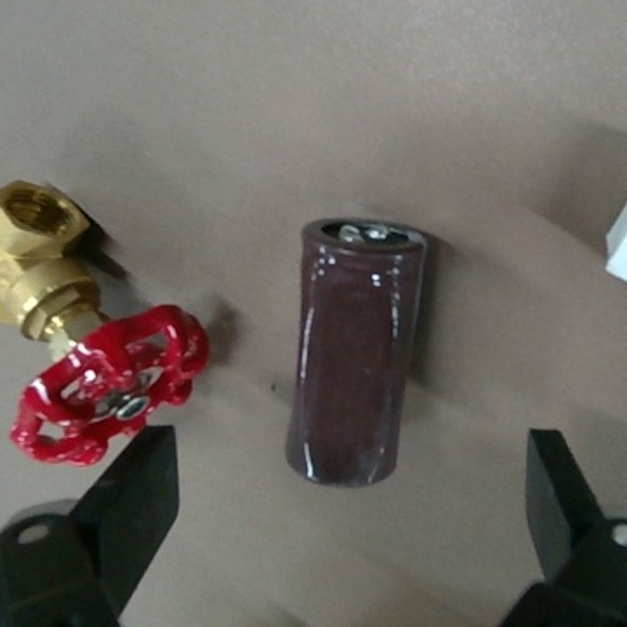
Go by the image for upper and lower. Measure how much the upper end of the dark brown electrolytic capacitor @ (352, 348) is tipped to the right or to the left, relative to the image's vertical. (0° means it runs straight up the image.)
Right by 4°.

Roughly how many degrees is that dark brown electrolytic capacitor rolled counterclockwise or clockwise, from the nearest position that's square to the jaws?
CW by 6°.

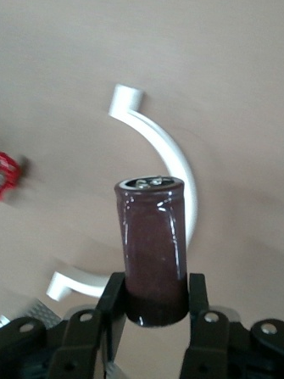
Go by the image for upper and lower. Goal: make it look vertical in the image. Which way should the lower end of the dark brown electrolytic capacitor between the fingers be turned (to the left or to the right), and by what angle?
Turn it left by 2°.

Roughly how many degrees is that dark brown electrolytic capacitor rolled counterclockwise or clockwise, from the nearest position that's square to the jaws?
CCW by 1°.

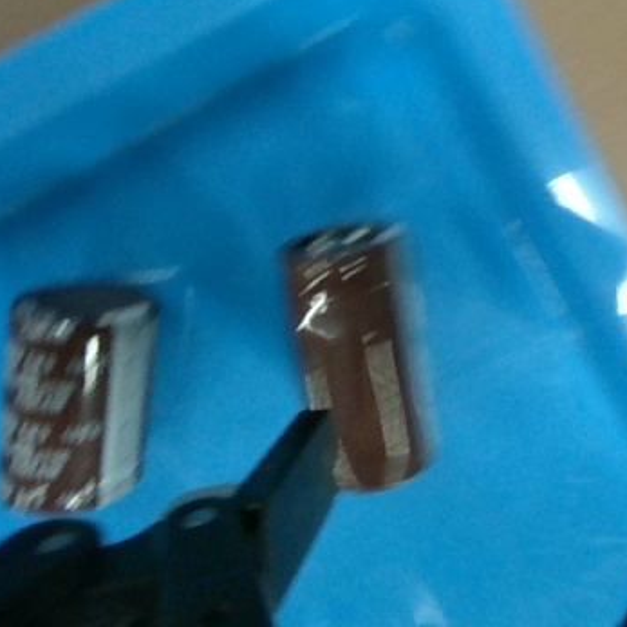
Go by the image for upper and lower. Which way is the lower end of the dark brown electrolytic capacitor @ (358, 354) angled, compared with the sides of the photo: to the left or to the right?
Right.

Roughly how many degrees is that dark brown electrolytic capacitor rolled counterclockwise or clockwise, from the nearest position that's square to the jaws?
CCW by 11°.

